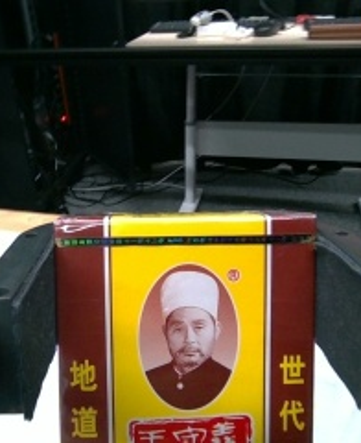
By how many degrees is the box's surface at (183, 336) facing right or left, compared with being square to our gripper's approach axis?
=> 1° right
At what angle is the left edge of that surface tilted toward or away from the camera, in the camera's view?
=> 7° toward
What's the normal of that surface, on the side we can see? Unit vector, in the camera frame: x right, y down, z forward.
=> (0.11, 0.06, -0.99)
